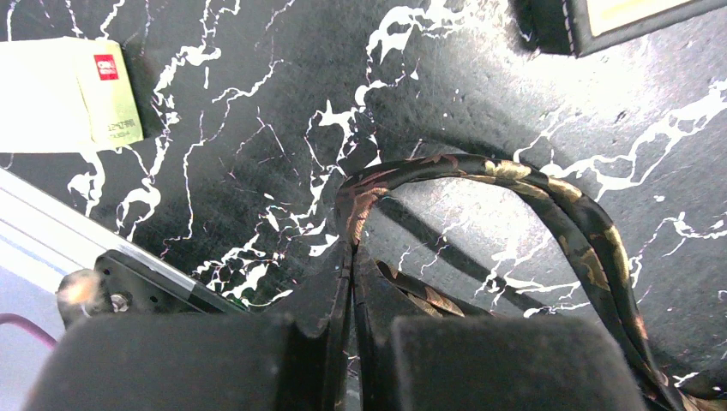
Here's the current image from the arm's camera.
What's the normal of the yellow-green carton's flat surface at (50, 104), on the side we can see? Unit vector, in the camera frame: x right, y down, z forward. x=-0.14, y=0.38, z=-0.91
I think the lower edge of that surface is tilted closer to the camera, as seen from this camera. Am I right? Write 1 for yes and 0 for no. 0
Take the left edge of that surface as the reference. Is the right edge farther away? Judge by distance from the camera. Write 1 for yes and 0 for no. 0
